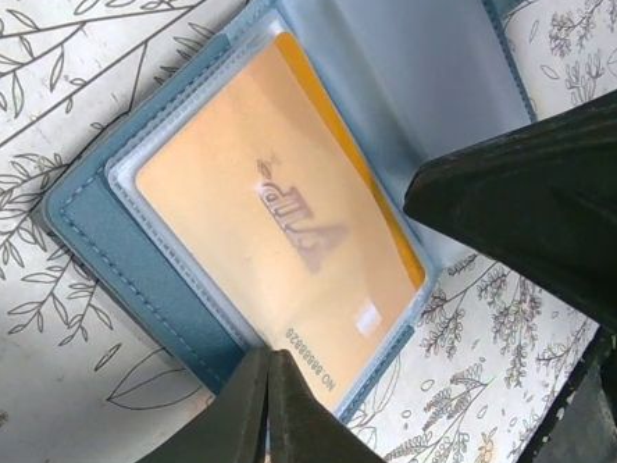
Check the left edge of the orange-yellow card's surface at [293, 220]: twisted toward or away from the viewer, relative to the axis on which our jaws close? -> toward the viewer
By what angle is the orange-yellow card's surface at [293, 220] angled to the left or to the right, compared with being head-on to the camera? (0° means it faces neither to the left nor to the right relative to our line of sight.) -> 39 deg to the right
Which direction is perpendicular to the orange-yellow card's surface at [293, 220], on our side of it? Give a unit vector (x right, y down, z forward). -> x=0.65, y=0.04, z=-0.76
